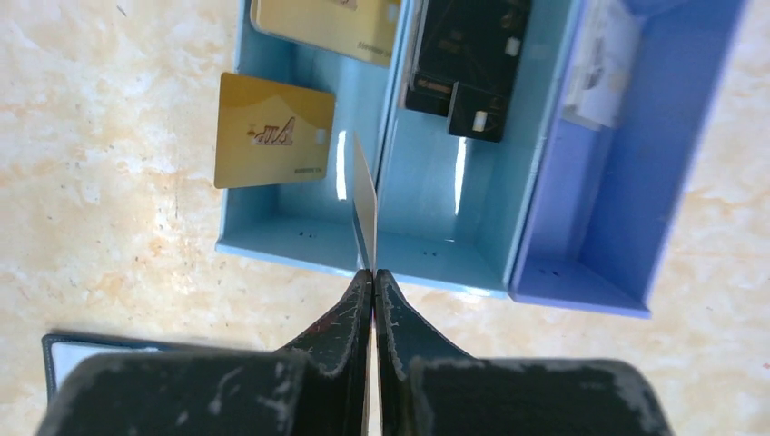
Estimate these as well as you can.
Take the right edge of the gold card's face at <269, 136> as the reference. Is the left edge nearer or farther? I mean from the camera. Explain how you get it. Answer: Normal (right, down, forward): (0.86, 0.25, -0.44)
Result: Nearer
